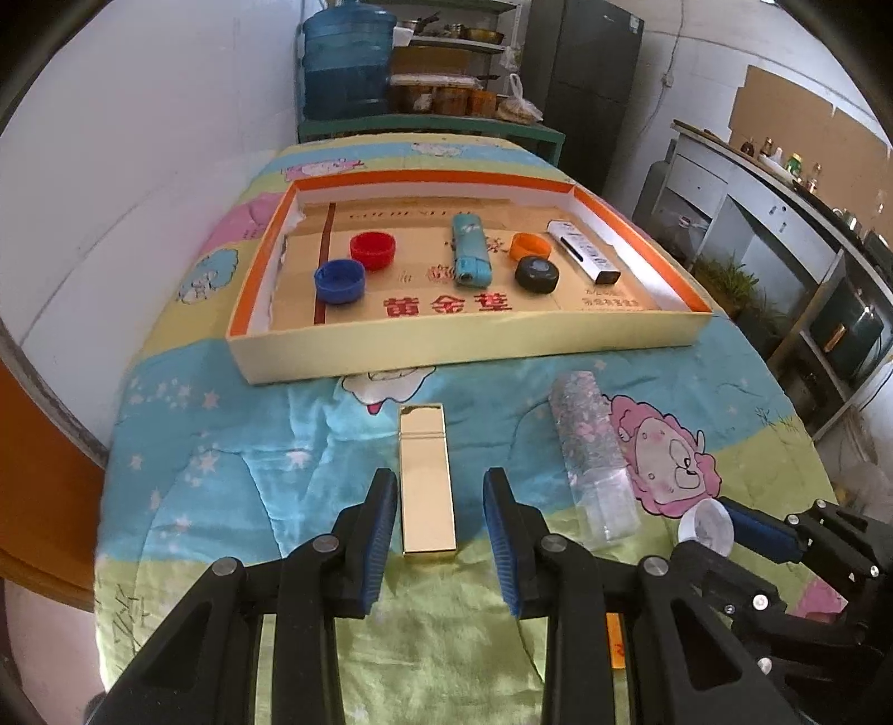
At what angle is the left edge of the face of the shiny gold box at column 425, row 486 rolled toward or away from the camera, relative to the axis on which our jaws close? 4 degrees toward
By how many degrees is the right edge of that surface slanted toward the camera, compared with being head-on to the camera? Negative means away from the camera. -3
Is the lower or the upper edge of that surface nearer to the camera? lower
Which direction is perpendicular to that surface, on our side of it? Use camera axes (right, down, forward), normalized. [0.10, -0.66, -0.75]
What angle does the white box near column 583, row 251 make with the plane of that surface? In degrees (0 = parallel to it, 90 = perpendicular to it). 3 degrees
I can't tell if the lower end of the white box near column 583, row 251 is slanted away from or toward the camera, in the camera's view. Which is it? toward
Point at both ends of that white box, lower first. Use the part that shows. column 613, row 284 and column 551, row 220
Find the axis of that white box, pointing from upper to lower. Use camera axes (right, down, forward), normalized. [0.32, 0.76, -0.56]
